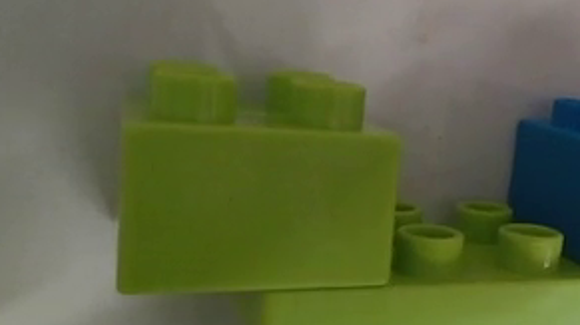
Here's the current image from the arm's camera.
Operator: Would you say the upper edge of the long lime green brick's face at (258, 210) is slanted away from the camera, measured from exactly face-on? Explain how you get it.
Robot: Normal (right, down, forward): (0.18, 0.18, -0.97)
Result: no
